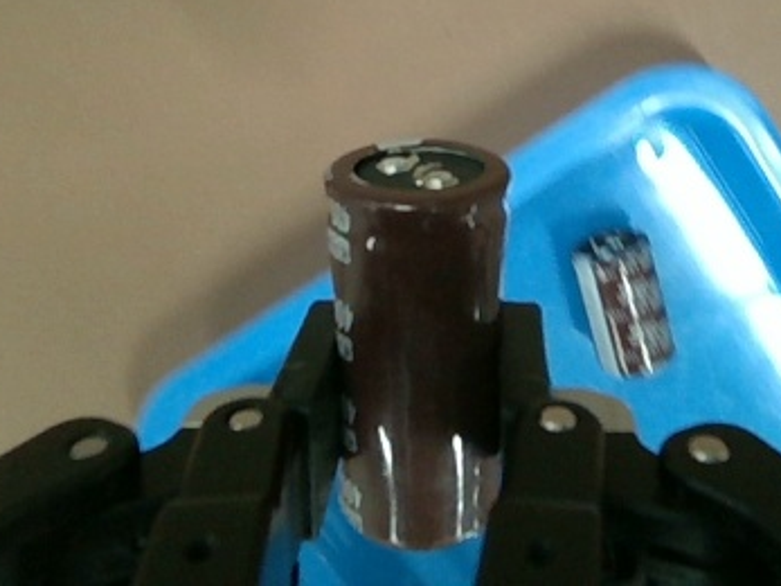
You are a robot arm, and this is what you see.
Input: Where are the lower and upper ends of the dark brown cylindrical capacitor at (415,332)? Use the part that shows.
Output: (426,547) and (407,141)
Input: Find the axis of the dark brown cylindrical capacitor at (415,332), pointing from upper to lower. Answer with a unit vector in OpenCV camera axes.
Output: [0.06, 0.88, 0.48]
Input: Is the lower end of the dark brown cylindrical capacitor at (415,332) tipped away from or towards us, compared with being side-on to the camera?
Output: away
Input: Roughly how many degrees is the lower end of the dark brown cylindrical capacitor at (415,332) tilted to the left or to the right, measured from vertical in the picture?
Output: right by 3°
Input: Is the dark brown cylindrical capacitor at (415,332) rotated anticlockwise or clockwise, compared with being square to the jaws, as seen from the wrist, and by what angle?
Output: 0°
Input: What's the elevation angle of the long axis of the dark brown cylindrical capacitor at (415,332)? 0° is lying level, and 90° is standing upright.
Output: 6°
